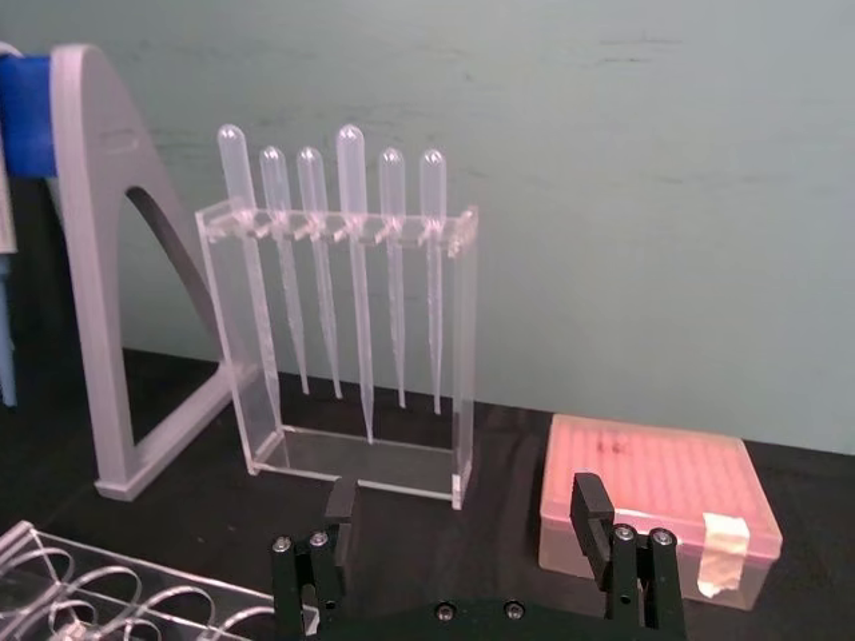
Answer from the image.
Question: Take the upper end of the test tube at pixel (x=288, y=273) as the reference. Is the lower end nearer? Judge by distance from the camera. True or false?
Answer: False.

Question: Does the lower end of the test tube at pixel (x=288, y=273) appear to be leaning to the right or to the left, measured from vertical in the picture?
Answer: Right.

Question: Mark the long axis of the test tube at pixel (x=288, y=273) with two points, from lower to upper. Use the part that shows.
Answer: (x=306, y=393) and (x=270, y=147)

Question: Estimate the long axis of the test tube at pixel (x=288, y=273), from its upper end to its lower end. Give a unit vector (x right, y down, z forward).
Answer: [0.01, 0.88, 0.47]

